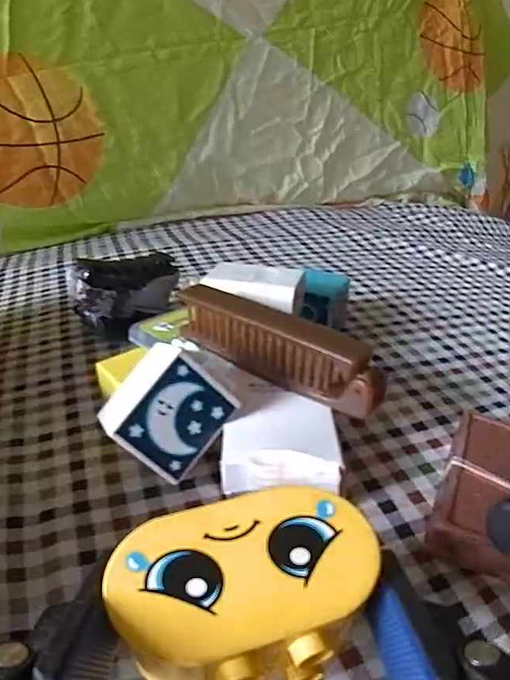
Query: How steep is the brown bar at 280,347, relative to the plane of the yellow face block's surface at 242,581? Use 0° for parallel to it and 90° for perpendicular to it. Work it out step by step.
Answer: Ends: right 384,395; left 175,303
Axis, left to right (right, down, forward): [0.76, 0.33, -0.56]
Other normal: [0.01, -0.84, -0.54]
Result: 2 degrees.
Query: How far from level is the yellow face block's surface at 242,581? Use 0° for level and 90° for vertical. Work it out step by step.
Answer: Normal (right, down, forward): [0.01, -0.84, -0.54]
Up: [0.02, -0.88, -0.47]
Result: 5 degrees.
